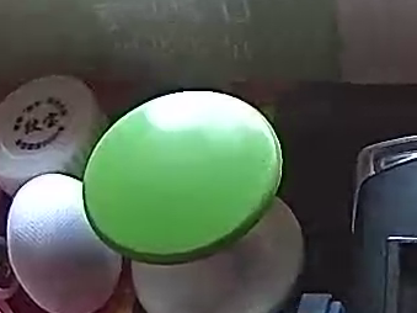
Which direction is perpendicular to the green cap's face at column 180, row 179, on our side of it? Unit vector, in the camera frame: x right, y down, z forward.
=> (-0.23, -0.59, -0.77)
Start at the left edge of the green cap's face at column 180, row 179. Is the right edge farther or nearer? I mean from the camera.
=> nearer
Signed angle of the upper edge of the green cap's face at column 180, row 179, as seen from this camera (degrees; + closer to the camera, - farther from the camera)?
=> -36
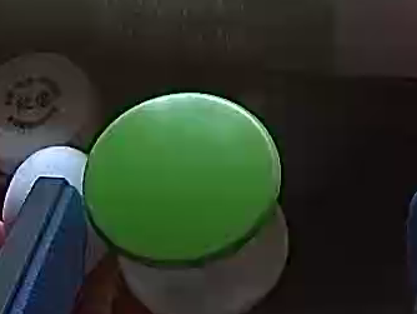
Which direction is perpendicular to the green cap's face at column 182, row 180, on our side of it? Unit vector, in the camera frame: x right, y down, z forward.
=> (-0.15, -0.49, -0.86)
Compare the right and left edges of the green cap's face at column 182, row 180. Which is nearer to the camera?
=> the right edge
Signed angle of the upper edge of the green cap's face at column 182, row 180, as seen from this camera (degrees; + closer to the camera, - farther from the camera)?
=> -28
